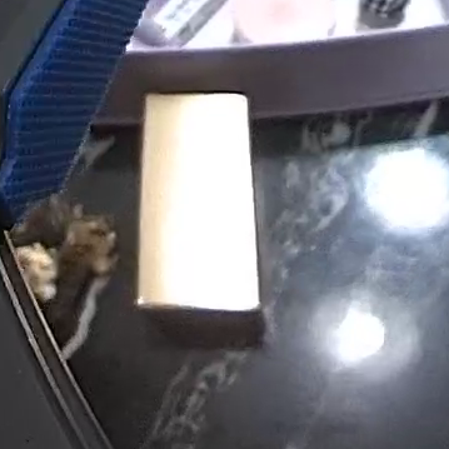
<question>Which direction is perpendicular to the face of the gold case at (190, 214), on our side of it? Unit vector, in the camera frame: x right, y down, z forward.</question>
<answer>(-0.10, -0.37, -0.92)</answer>
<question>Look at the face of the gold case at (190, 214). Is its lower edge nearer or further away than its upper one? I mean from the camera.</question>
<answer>Nearer.</answer>
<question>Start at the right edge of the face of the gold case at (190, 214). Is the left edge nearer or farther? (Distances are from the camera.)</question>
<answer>Farther.</answer>
